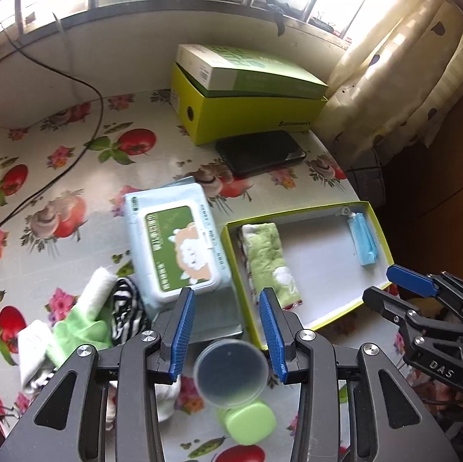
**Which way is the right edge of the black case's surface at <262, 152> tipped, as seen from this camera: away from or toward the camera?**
away

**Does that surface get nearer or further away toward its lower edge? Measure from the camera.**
nearer

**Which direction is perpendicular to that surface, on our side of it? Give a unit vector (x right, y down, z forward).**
x=0.23, y=-0.39, z=-0.89

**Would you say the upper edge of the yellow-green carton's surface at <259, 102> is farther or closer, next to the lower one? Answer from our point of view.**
closer

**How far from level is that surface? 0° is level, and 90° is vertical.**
89°

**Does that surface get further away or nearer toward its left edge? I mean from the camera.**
nearer

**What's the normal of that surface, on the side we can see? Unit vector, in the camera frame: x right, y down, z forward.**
x=0.44, y=0.85, z=-0.28

